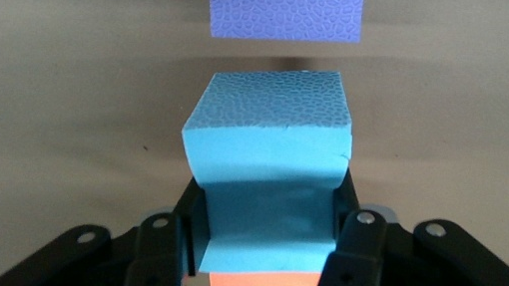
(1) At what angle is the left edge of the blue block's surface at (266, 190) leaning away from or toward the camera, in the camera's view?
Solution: Away from the camera by 5 deg.
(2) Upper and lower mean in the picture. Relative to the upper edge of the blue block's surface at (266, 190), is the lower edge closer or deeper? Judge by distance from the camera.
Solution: Deeper.
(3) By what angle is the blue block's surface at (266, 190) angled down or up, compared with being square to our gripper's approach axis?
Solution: Down by 10 deg.
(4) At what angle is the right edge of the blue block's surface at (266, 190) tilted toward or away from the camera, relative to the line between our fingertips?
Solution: Toward the camera by 1 deg.
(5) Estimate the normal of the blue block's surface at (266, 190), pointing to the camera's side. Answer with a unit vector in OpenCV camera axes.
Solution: [-0.10, 0.50, -0.86]
